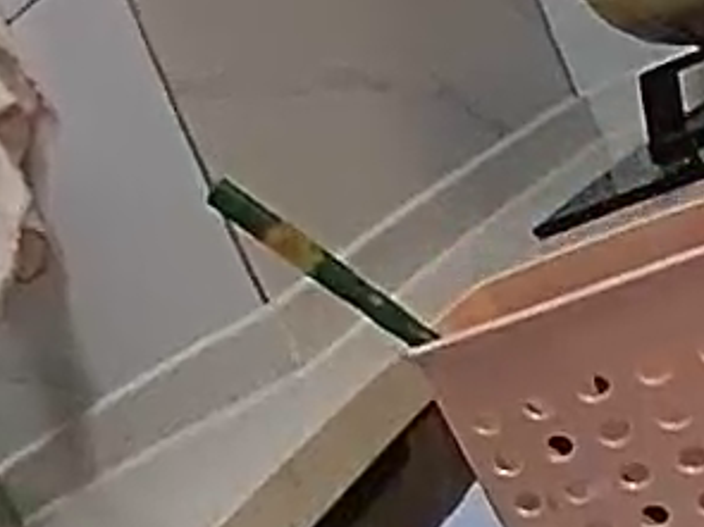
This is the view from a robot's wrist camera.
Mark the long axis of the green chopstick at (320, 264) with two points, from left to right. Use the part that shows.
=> (206, 186) and (434, 344)
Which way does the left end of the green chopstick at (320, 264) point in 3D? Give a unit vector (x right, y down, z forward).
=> x=-0.81, y=-0.58, z=-0.06
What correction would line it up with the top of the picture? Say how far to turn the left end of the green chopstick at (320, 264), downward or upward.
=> Turn it 35 degrees down
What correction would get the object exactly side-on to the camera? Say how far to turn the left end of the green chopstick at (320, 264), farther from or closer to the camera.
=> Turn it 2 degrees farther from the camera
